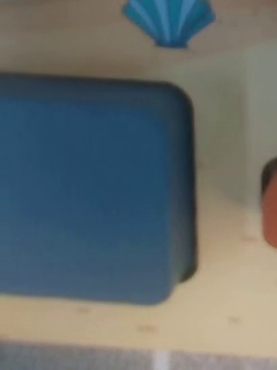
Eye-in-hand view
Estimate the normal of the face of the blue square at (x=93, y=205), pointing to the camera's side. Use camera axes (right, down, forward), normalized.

x=-0.32, y=0.44, z=-0.84

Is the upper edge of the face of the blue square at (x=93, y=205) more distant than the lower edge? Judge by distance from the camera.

No

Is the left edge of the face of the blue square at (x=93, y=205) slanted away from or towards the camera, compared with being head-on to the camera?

Away from the camera

